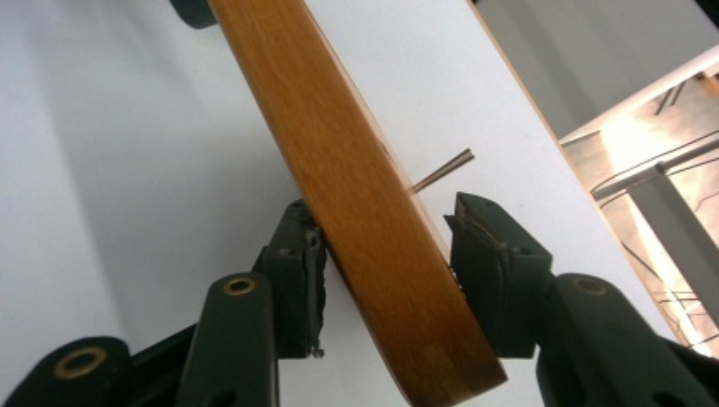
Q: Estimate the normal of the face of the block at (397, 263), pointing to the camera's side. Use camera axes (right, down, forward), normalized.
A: x=0.02, y=-0.16, z=-0.99
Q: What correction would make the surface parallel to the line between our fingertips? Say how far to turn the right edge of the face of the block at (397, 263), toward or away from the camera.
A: turn it 1° toward the camera
